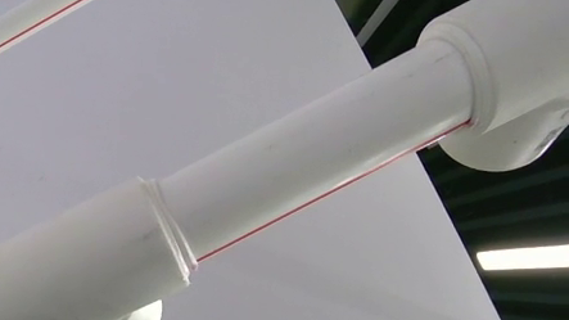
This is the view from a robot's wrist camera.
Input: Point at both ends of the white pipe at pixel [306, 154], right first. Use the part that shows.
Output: [465, 65] and [178, 227]
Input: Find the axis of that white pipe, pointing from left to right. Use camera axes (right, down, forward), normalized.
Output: [0.85, -0.45, 0.27]
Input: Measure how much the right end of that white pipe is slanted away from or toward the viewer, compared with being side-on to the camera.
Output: 19° away.
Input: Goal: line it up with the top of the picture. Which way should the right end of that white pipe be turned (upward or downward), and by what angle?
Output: Turn it 29° down.
